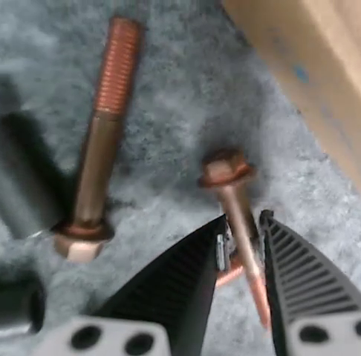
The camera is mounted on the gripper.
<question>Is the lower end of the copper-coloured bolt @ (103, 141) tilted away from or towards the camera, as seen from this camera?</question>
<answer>Away</answer>
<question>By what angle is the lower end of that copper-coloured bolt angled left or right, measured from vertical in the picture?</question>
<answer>12 degrees left</answer>
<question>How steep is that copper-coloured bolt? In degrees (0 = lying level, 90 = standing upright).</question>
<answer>1 degree</answer>
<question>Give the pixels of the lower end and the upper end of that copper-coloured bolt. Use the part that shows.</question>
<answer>(78, 261) and (128, 19)</answer>
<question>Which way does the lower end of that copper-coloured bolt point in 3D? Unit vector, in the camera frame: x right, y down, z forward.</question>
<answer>(-0.25, 0.93, 0.28)</answer>
